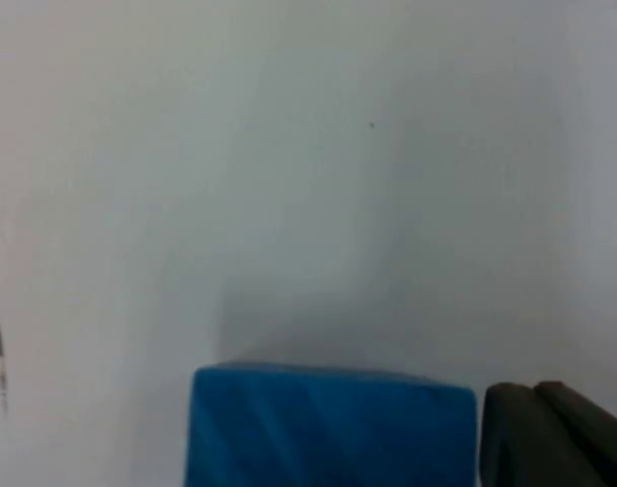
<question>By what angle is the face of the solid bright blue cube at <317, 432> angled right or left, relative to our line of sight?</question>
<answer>Right by 2°.</answer>
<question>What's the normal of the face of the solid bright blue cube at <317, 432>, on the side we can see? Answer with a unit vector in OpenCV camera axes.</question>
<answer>x=0.01, y=-0.21, z=-0.98</answer>
